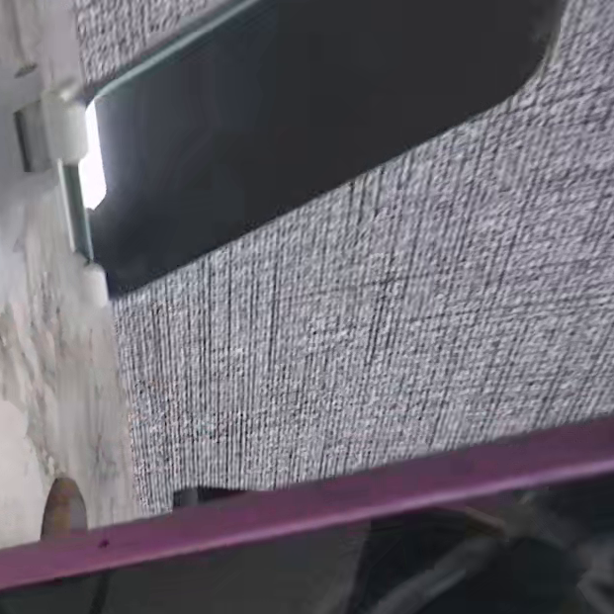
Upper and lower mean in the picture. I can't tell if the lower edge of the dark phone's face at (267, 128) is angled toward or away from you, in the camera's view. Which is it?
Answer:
away
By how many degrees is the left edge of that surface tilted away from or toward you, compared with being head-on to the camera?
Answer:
35° toward
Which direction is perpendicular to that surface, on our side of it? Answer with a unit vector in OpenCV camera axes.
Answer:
x=0.56, y=0.47, z=-0.68
